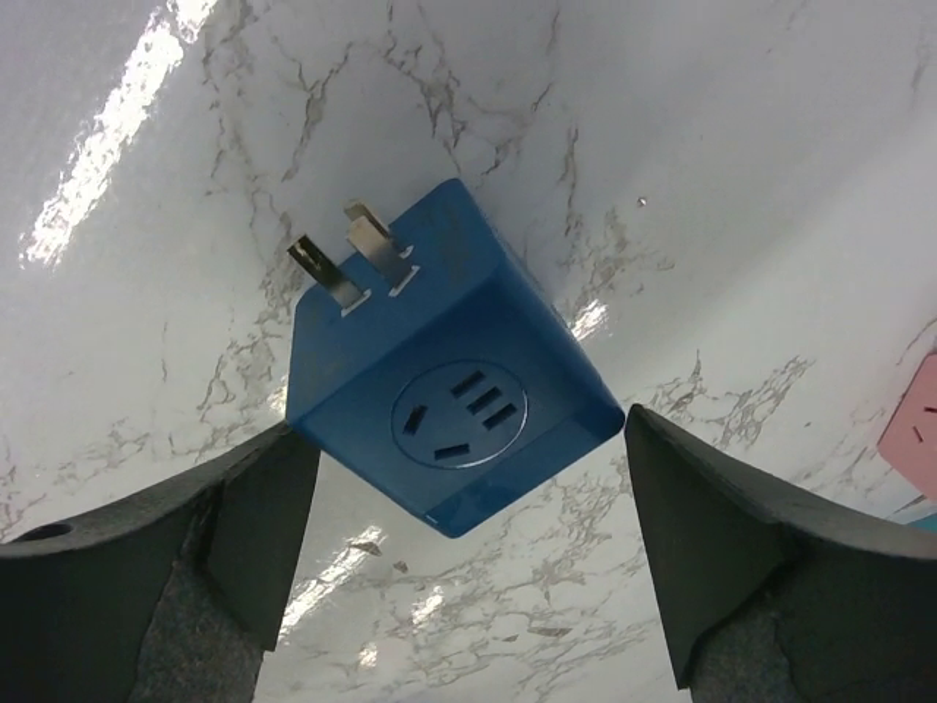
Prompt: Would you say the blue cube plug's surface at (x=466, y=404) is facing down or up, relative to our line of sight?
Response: down

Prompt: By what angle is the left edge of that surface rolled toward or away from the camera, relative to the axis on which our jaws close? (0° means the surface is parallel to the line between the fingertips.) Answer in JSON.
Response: {"direction": "toward", "degrees": 13}

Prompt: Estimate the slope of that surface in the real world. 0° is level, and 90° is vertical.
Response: 1°

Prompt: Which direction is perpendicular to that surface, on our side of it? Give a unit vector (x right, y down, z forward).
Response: x=0.21, y=0.55, z=-0.81

